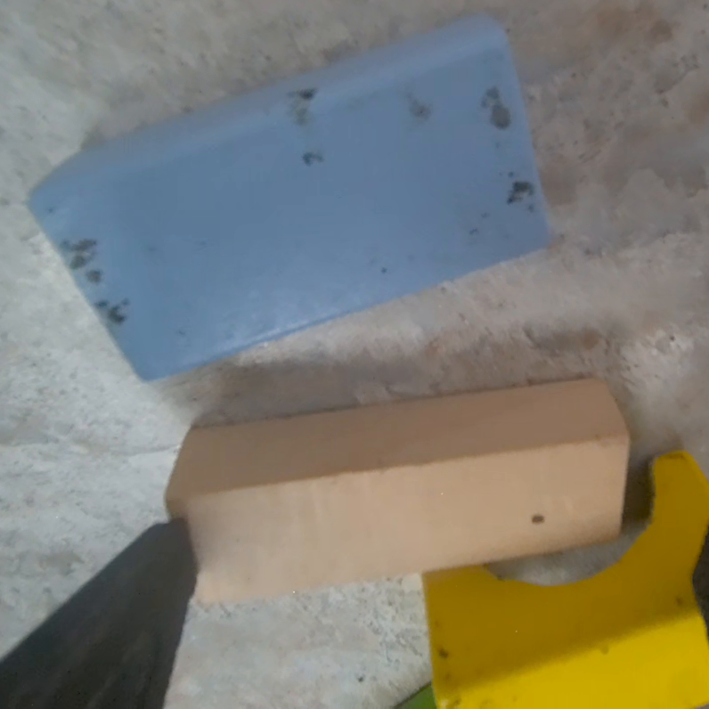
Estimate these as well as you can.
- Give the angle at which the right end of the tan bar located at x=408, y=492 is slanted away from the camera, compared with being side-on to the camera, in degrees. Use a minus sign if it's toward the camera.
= 0
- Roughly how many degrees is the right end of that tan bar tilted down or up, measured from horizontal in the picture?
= 9 deg up
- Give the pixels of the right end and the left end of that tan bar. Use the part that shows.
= x=633, y=455 and x=163, y=531
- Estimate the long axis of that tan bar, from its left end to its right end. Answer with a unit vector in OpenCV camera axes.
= x=0.99, y=-0.10, z=-0.06
